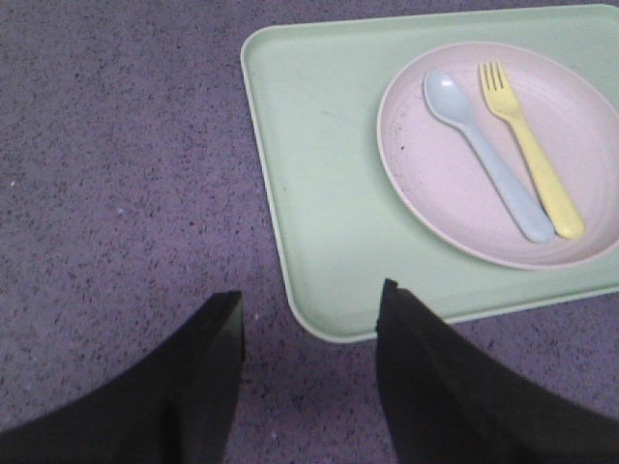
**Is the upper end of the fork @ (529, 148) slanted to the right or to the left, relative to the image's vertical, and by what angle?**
To the left by 28 deg.

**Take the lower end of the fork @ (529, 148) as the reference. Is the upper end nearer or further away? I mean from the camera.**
Further away.

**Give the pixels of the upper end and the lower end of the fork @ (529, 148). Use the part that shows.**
(483, 63) and (577, 237)

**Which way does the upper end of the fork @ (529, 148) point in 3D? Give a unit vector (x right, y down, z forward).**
(-0.27, -0.90, 0.35)

